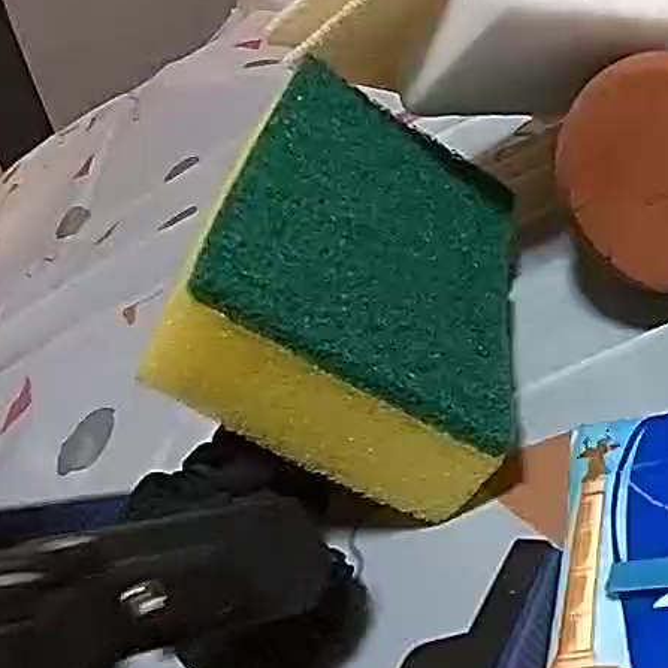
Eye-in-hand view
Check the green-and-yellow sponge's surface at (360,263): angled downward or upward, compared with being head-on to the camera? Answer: up
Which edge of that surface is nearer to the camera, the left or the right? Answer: left
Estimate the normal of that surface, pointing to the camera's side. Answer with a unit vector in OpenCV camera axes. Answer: x=0.49, y=-0.62, z=-0.61
